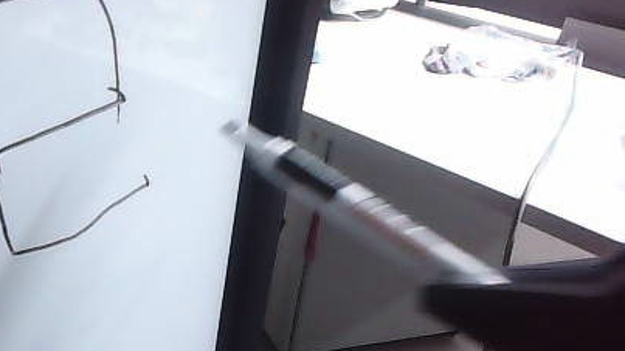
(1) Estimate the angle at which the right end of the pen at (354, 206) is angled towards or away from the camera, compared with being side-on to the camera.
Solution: 13° towards
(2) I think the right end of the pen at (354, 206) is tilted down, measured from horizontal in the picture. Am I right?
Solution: yes
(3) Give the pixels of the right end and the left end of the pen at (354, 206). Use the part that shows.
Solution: (496, 296) and (226, 124)
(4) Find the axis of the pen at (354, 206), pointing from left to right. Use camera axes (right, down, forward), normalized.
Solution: (0.80, 0.53, -0.28)
